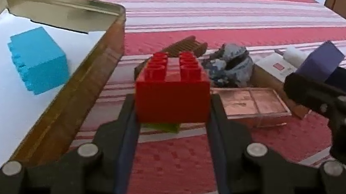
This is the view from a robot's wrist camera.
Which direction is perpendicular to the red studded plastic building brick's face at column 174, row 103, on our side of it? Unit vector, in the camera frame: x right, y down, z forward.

[0.03, 0.36, -0.93]

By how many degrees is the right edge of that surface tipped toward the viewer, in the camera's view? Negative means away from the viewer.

-2

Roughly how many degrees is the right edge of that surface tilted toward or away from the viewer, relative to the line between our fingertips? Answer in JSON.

{"direction": "away", "degrees": 1}

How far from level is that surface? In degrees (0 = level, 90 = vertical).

67°

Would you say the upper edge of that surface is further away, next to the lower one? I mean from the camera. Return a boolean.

false

